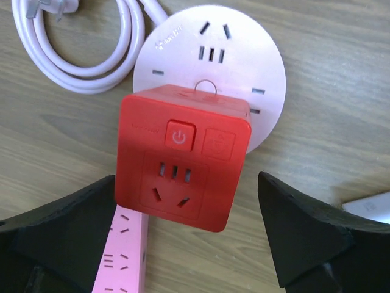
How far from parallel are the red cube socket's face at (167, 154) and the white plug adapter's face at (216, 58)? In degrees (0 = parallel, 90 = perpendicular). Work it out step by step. Normal (right, down, forward): x=-0.17, y=0.33, z=-0.93
Other normal: x=-0.18, y=0.31, z=-0.93
Result: 2 degrees
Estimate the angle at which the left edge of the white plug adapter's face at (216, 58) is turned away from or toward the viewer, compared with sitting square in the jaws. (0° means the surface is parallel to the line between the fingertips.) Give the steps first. Normal (right, down, forward): x=-0.18, y=0.31, z=-0.93
Line between the fingertips: x=1.00, y=-0.01, z=-0.01
Result: Away by 10 degrees
